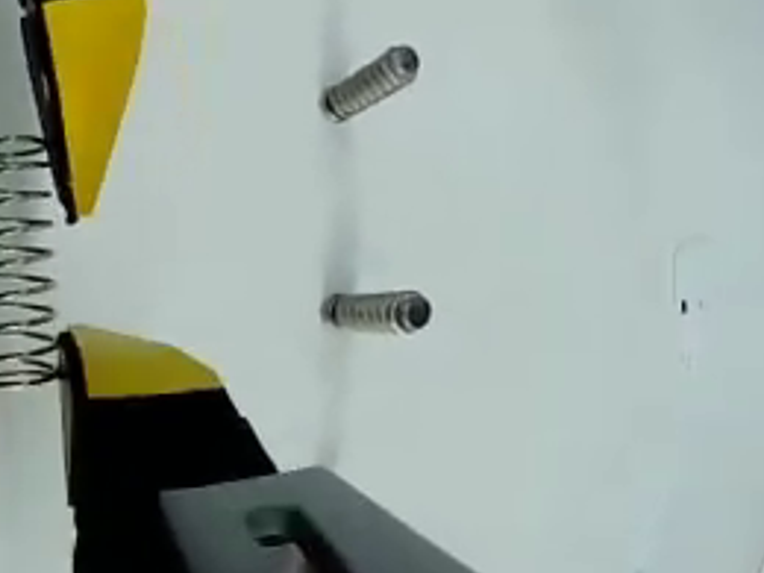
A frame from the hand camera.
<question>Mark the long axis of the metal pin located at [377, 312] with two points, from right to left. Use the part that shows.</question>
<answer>[431, 311] and [323, 311]</answer>
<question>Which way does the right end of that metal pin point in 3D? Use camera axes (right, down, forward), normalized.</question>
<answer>x=0.66, y=-0.01, z=-0.75</answer>
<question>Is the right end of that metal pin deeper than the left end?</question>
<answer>no</answer>
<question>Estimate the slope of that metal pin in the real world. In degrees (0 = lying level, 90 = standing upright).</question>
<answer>83°</answer>
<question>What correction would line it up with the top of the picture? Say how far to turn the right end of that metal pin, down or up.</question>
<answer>0°</answer>
